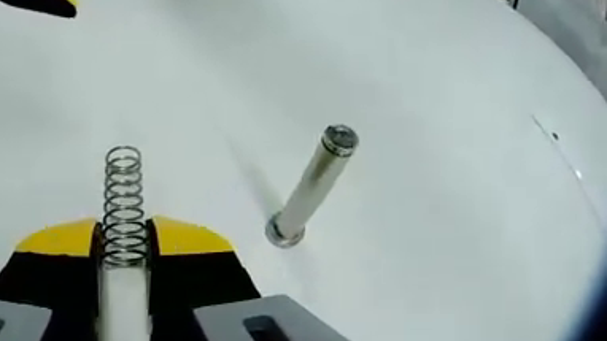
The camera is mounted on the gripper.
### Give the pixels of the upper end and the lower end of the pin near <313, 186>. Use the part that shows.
<346, 125> and <274, 244>

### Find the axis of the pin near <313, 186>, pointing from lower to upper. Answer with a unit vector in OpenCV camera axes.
(0.32, -0.61, -0.73)

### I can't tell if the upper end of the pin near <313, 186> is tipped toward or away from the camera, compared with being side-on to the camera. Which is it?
Toward

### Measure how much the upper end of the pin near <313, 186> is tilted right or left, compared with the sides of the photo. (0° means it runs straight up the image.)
31 deg right

